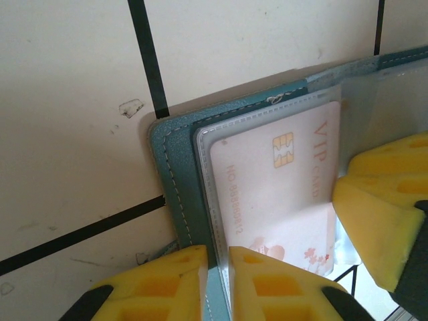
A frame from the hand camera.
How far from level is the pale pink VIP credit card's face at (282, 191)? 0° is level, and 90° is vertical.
3°
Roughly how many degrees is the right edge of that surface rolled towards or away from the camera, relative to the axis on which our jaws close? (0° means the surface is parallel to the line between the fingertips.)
Away by 27°
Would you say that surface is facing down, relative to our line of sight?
Yes
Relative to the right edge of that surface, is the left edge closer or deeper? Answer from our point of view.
Closer
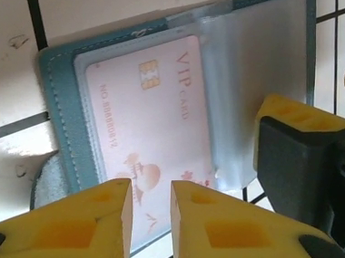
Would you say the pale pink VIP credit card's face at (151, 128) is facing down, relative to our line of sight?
Yes
